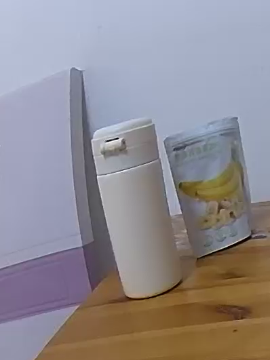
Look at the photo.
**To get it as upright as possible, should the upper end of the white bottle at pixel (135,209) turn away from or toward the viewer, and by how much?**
Turn it 2 degrees away from the viewer.

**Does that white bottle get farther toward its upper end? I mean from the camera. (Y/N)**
N

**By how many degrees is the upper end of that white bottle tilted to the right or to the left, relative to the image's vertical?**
12 degrees left.

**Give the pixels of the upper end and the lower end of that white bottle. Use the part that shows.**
(120,123) and (155,295)

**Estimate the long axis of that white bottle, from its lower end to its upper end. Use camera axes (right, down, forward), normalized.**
[-0.23, -0.96, -0.16]

